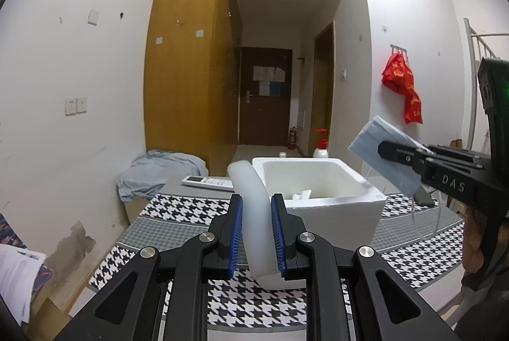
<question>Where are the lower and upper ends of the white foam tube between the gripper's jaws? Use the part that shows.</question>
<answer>(267,276) and (245,160)</answer>
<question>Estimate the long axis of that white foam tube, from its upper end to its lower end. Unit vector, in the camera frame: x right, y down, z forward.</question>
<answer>x=0.15, y=0.76, z=-0.63</answer>
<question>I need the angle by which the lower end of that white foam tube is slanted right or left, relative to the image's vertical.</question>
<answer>10° right</answer>
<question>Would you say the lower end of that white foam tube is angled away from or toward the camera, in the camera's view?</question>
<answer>toward</answer>
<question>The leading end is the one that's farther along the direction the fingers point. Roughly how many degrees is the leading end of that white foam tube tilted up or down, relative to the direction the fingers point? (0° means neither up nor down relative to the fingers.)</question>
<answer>28° up</answer>
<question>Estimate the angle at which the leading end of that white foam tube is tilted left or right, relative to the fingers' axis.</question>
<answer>10° left</answer>
